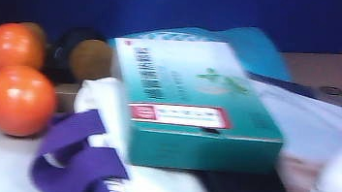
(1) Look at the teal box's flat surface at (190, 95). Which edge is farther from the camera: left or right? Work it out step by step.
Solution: Normal (right, down, forward): (0.18, -0.82, -0.54)
Result: the right edge
